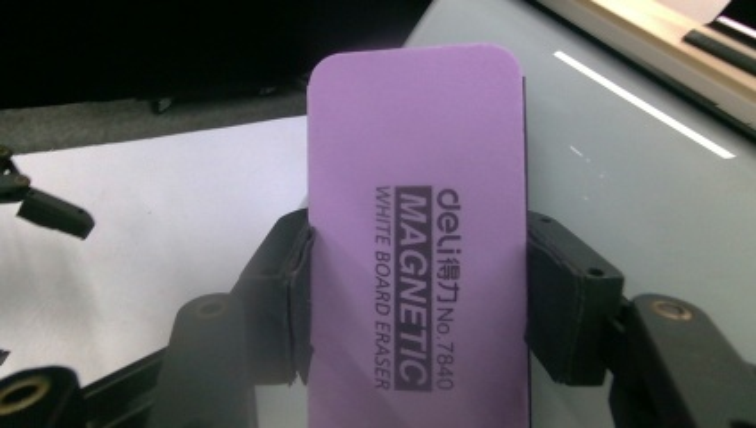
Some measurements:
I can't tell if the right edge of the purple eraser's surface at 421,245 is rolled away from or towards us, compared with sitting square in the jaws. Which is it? towards
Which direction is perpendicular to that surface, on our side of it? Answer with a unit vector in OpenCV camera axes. x=-0.13, y=-0.01, z=-0.99
